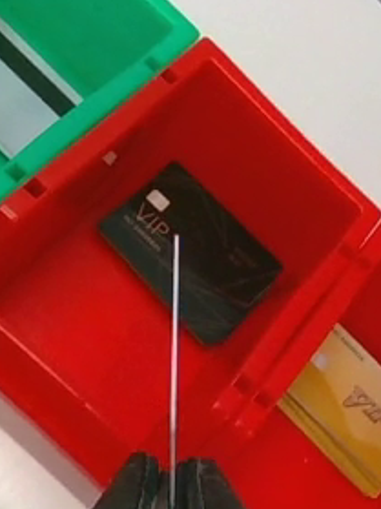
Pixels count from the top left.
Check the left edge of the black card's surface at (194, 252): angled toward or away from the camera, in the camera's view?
toward

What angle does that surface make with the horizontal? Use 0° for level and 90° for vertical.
3 degrees

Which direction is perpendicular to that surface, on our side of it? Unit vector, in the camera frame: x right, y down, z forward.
[0.37, -0.38, -0.85]

